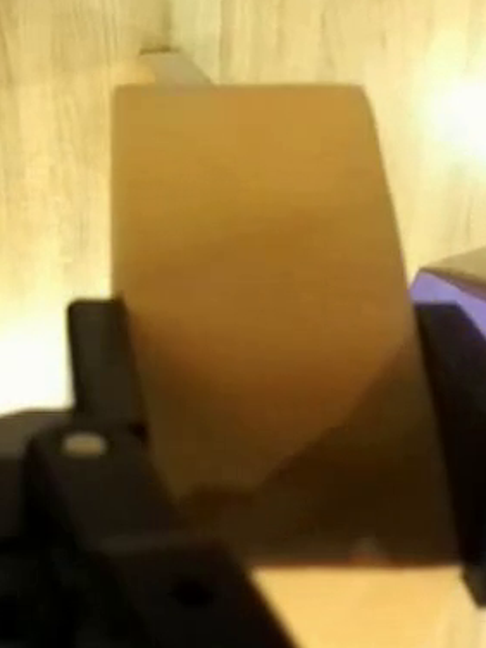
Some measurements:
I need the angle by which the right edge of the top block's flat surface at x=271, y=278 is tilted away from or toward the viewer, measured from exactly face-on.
Away from the viewer by 6°
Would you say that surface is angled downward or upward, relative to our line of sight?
Upward
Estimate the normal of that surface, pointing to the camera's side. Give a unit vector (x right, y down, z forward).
(0.07, -0.52, -0.85)
